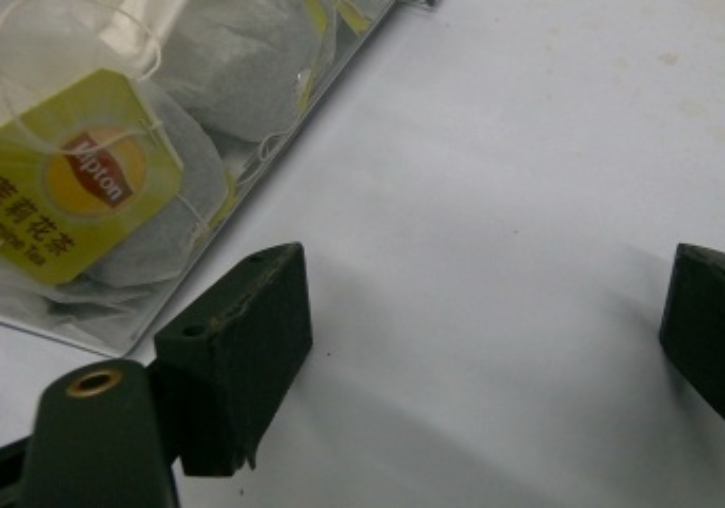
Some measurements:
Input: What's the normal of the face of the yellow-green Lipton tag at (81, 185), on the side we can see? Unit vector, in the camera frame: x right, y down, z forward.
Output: x=0.83, y=0.40, z=-0.39
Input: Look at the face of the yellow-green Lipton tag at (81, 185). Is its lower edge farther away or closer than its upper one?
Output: Farther away
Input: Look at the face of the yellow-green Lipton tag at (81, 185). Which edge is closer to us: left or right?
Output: The left edge
